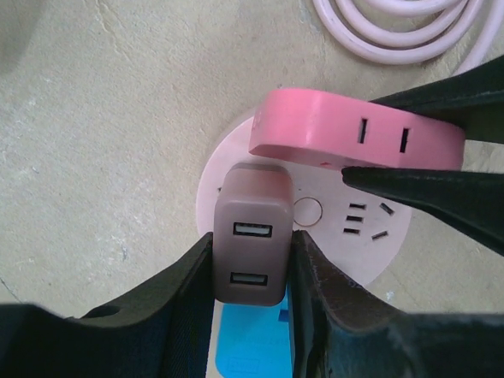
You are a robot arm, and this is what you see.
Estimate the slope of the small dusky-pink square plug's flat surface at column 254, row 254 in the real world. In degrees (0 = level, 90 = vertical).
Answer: 5°
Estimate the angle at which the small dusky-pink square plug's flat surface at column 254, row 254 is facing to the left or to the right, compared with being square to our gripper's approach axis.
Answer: 4° right
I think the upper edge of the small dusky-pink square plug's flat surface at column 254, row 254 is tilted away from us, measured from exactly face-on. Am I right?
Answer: nope
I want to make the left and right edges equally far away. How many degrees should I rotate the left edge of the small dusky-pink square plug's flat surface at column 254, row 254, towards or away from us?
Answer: turn it 1° away from us
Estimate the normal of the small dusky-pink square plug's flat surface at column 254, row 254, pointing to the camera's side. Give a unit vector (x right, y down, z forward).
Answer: x=0.00, y=0.22, z=-0.98
